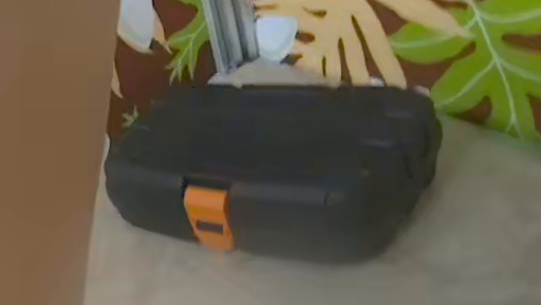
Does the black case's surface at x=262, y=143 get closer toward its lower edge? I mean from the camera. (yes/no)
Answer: Yes
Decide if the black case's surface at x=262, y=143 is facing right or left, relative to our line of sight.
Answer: Left
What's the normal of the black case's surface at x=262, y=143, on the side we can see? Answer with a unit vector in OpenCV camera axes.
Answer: [-0.19, -0.81, -0.55]
